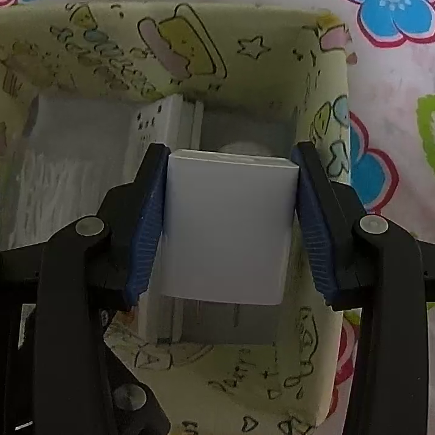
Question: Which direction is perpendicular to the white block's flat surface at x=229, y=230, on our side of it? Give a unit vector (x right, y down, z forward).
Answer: [-0.08, 0.28, -0.95]

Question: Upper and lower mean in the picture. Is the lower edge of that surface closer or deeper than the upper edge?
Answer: deeper

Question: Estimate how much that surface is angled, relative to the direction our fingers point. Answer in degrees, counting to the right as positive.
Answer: -3

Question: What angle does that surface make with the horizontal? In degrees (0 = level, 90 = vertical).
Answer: 21 degrees

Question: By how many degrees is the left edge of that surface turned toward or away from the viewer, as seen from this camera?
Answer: 3 degrees away

